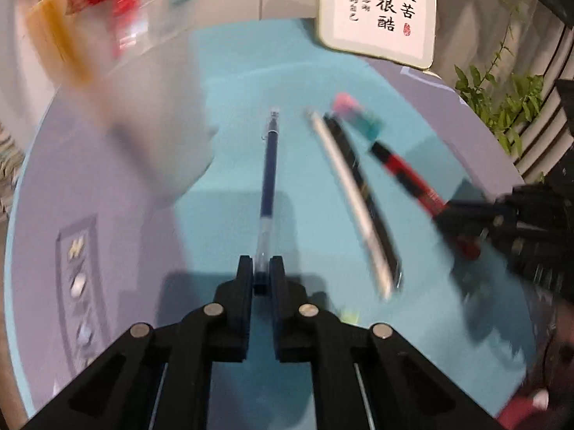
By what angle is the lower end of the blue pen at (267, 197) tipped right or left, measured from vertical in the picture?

left by 5 deg

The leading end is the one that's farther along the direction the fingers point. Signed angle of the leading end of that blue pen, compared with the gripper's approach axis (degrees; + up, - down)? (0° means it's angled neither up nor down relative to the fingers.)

45

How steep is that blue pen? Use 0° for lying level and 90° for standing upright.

1 deg

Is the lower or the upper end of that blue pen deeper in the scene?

the upper end

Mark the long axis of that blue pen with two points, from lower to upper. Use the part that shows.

(259, 285) and (275, 109)

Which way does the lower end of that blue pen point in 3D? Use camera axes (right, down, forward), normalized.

(-0.04, 0.89, -0.46)

